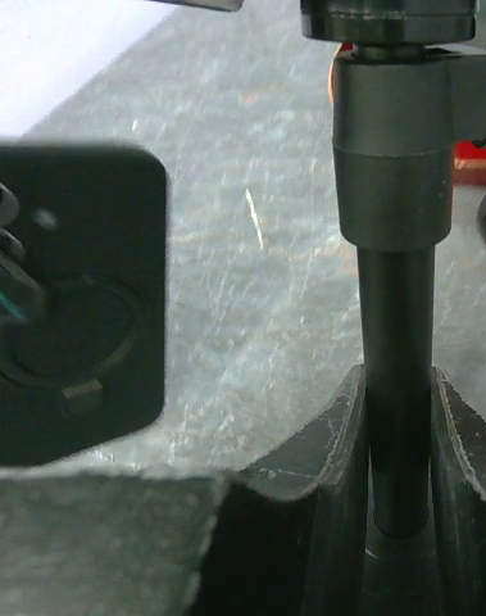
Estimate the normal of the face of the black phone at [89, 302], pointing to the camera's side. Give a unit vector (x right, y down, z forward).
(0.49, 0.47, -0.73)

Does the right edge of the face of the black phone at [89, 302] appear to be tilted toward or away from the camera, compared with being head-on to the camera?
Away

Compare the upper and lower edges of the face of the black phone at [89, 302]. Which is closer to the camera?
Upper

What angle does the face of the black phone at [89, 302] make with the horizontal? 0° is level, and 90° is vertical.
89°

